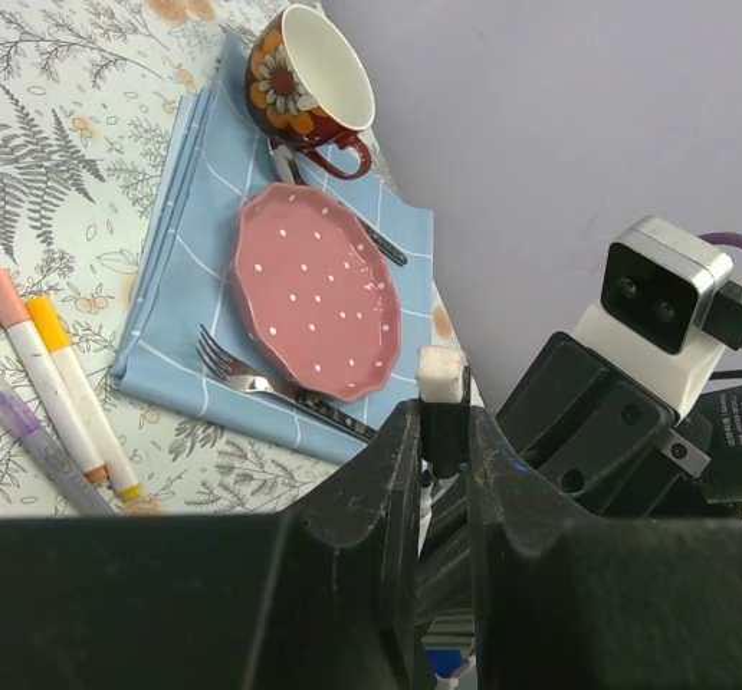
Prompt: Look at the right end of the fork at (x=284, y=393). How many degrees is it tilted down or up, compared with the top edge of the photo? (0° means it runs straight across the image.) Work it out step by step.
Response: Ends: right (x=374, y=434); left (x=187, y=349)
Result: Down by 24°

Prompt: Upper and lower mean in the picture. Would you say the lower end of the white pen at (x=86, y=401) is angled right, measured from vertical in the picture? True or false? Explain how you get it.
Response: Ends: lower (x=134, y=497); upper (x=35, y=298)
Result: True

